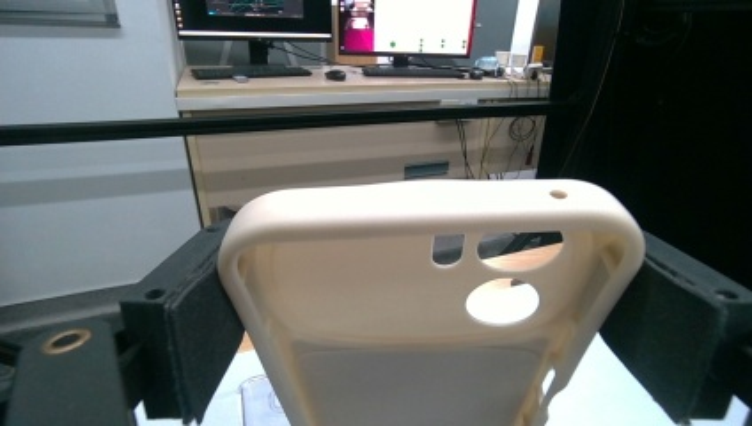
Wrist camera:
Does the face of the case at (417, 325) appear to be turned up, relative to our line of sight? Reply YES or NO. NO
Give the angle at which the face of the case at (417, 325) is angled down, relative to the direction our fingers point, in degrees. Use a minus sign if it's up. 12
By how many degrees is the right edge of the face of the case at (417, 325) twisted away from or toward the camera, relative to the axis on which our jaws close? away from the camera by 2°
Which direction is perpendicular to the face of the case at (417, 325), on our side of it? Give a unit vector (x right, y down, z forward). (0.03, 0.50, -0.86)
